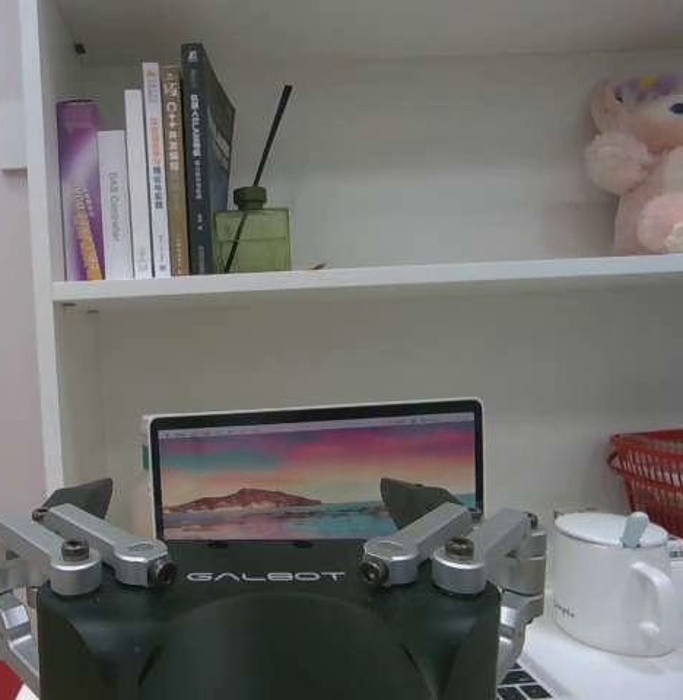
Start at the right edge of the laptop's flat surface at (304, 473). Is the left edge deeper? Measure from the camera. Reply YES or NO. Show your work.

Normal (right, down, forward): (0.27, 0.04, -0.96)
Result: NO

